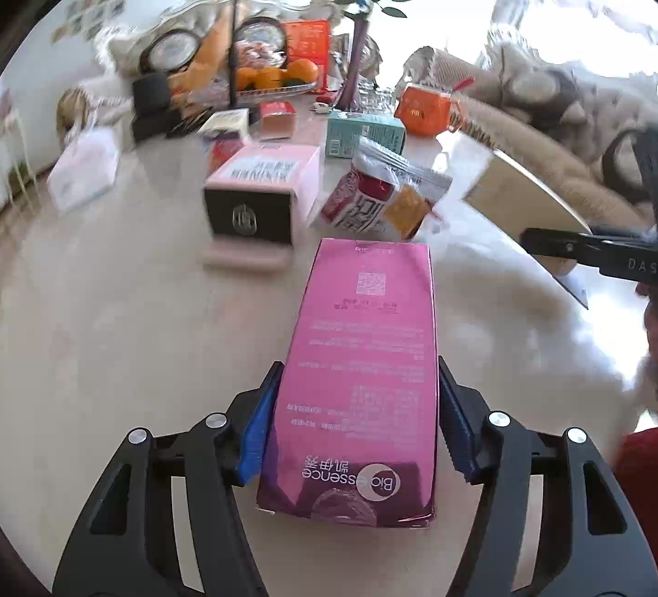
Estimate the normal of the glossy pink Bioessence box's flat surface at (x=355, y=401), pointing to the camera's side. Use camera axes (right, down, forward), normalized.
(-0.12, -0.62, -0.77)
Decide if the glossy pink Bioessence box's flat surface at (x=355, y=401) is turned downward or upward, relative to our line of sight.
Upward
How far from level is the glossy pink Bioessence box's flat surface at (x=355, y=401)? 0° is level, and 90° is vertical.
10 deg
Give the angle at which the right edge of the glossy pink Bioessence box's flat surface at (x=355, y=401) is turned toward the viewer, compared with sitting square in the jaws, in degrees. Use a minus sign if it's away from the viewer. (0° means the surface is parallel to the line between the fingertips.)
4
